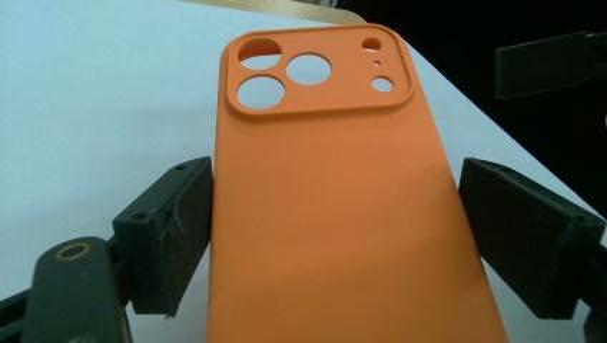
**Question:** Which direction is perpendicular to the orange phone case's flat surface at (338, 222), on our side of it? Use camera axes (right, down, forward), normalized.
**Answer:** x=0.00, y=-0.43, z=-0.90

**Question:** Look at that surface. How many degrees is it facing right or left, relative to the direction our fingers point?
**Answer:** 0°

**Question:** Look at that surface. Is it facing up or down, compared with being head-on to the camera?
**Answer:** up

